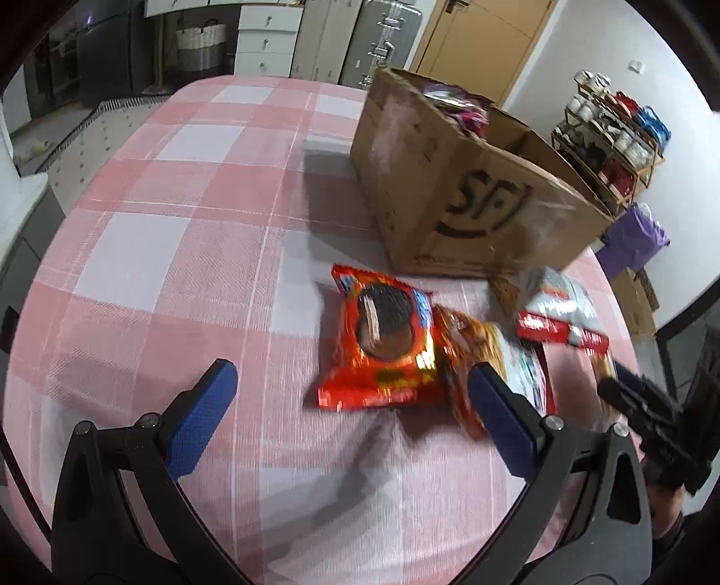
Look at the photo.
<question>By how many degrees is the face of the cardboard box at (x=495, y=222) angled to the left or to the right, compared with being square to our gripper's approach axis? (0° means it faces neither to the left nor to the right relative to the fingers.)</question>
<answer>to the right by 5 degrees</answer>
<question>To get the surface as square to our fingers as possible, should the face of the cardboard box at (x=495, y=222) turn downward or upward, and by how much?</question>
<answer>turn it upward by 44 degrees</answer>
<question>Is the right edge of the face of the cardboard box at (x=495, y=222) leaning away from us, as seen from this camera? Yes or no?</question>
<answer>yes</answer>
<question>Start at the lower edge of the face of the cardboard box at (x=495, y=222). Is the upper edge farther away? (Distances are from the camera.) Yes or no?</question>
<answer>no</answer>
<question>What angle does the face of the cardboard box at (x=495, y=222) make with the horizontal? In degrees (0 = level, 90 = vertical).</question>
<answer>88 degrees</answer>
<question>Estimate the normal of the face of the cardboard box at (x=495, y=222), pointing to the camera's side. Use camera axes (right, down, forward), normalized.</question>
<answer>(0.08, 0.87, -0.48)</answer>
